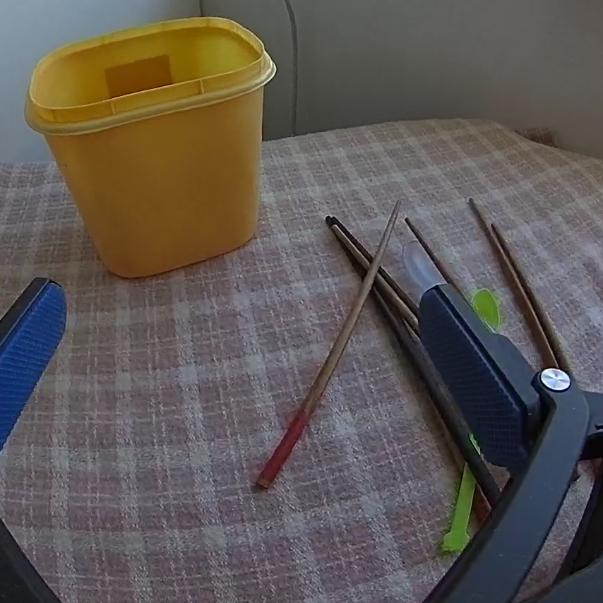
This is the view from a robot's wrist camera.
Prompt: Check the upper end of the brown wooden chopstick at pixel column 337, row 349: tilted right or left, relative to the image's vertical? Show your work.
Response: Ends: upper column 400, row 201; lower column 260, row 488
Result: right

